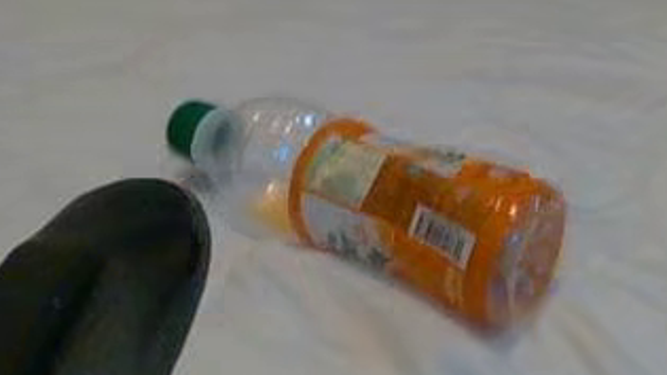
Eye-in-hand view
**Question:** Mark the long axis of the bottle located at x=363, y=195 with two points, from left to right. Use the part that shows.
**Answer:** x=168, y=123 and x=556, y=267

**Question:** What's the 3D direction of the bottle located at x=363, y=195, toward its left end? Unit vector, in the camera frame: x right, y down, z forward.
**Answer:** (-0.74, -0.28, 0.61)

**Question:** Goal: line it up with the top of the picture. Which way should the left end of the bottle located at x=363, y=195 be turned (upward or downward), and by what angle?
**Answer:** turn it 20° down

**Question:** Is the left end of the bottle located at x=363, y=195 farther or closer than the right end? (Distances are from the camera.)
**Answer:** farther

